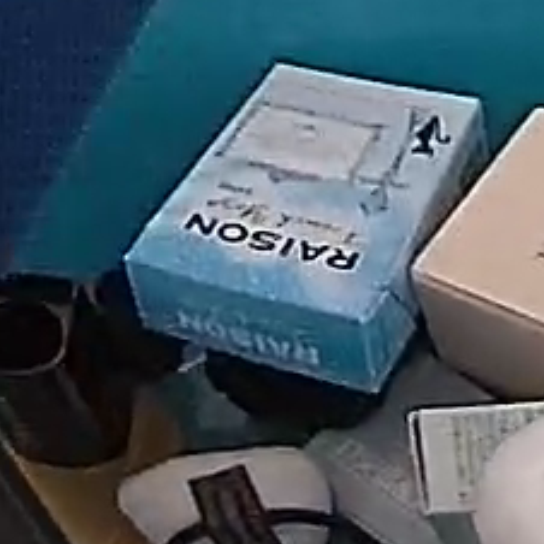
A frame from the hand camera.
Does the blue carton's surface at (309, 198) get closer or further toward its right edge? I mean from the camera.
Closer
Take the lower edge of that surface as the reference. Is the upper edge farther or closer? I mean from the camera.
Farther
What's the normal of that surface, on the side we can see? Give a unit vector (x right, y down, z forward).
x=-0.12, y=-0.73, z=-0.68
